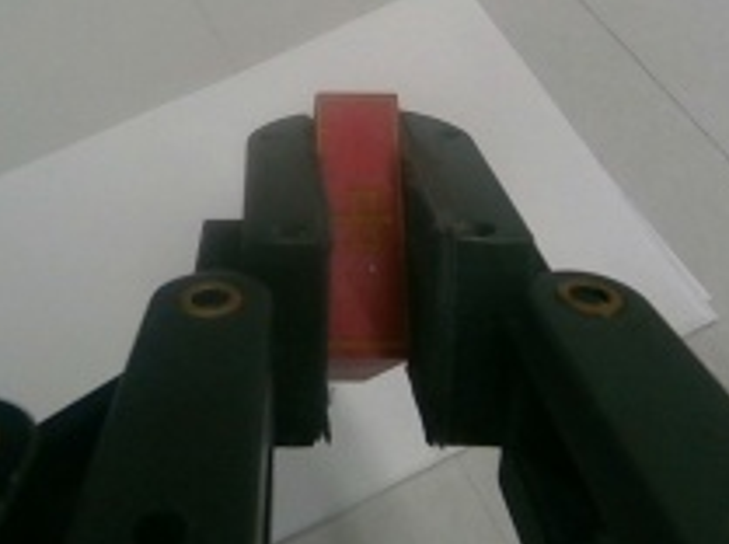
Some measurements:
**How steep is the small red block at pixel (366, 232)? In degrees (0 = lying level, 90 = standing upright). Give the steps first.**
Ends: upper (358, 91); lower (374, 378)
Axis, lower to upper (right, down, forward): [-0.04, -0.94, 0.33]
Up: [-0.01, -0.33, -0.94]
Result: 1 degree.

